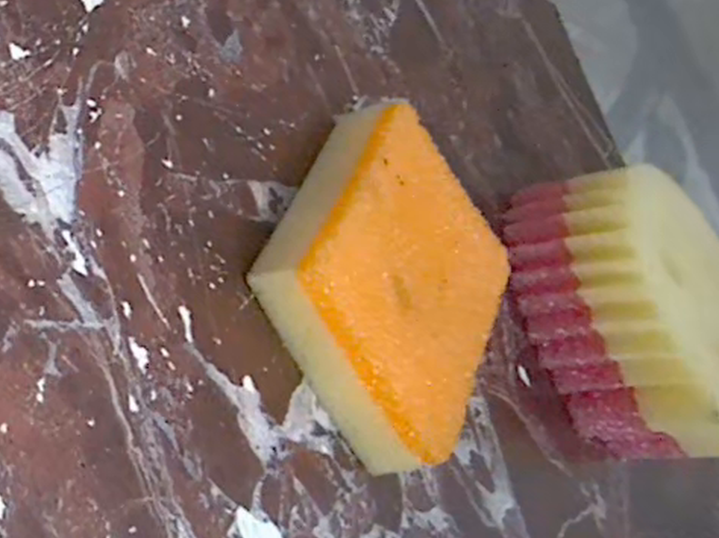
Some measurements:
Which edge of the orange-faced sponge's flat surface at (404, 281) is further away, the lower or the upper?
upper
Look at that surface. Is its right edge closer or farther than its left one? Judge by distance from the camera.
farther
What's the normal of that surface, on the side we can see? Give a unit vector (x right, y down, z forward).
[0.88, -0.26, -0.40]
